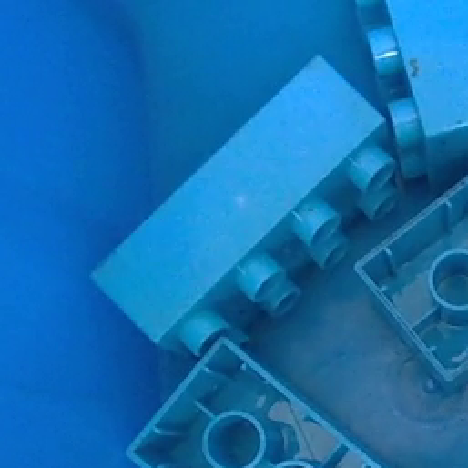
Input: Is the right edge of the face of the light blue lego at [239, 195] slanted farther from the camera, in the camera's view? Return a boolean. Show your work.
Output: Normal (right, down, forward): (-0.28, -0.33, -0.90)
Result: false
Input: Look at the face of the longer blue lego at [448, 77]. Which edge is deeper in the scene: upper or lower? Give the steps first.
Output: Normal (right, down, forward): (-0.21, -0.33, -0.92)
Result: upper
